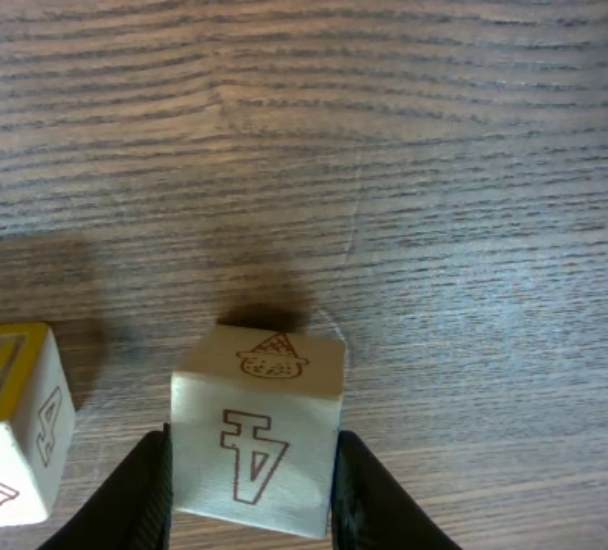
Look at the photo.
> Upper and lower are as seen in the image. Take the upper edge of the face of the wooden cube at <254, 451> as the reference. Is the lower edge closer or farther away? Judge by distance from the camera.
farther away
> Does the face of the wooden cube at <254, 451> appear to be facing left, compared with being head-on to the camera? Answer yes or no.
yes
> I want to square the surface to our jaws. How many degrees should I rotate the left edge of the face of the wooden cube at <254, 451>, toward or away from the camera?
turn it toward the camera by 11°
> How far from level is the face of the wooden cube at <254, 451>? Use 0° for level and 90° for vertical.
27°
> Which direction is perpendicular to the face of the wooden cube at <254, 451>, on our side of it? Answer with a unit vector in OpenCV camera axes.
[-0.09, 0.18, -0.98]
